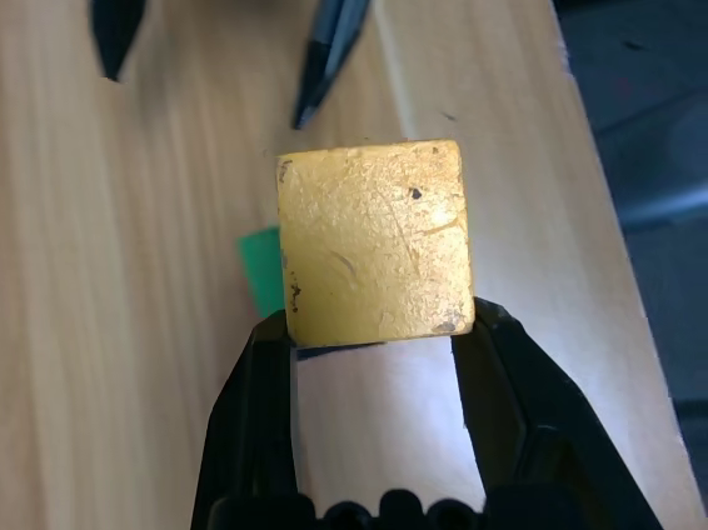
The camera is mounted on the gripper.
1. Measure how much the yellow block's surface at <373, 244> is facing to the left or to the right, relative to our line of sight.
5° to the right
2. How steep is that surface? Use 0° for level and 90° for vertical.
9°
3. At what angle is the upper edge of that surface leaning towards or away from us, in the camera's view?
6° away from us
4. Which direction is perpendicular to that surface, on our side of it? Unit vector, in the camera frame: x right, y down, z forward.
(0.05, -0.06, -1.00)
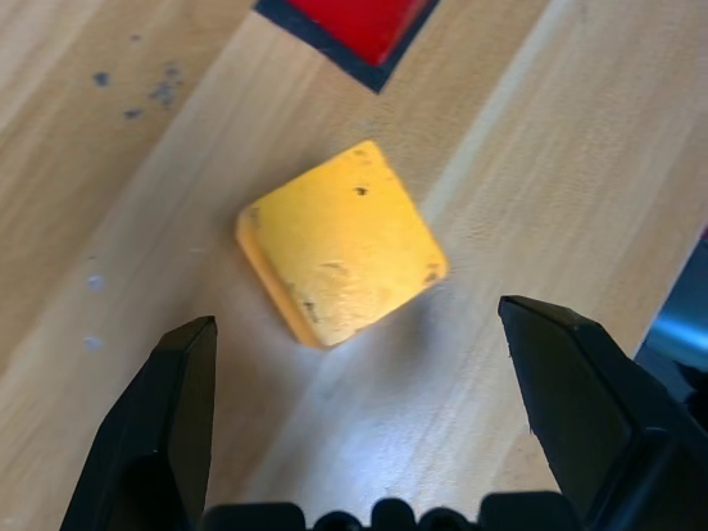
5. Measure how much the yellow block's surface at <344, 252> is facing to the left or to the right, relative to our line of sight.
13° to the right
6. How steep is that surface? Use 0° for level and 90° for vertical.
1°
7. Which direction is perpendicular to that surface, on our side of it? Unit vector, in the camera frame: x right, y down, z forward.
(0.24, -0.11, -0.97)
